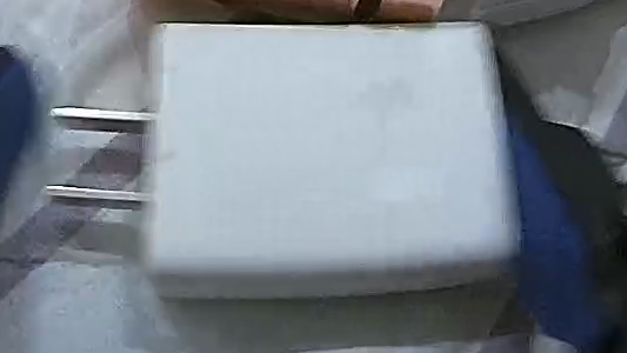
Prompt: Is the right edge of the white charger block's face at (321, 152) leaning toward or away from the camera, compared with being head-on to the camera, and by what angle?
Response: away by 8 degrees

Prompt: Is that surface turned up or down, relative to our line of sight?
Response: up

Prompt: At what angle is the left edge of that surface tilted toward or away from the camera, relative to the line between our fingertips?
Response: toward by 1 degree

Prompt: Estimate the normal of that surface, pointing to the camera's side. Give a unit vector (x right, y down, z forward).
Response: (0.12, -0.27, -0.96)

